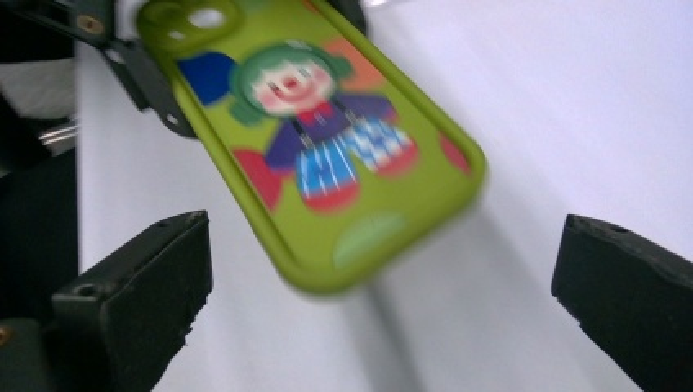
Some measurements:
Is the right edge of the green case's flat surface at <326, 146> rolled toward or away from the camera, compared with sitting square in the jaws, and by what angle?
toward by 2°

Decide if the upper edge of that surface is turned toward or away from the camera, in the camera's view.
away

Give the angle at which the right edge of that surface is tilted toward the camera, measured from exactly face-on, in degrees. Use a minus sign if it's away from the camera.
6

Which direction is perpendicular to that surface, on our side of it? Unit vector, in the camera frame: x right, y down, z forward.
[-0.03, -0.46, -0.89]

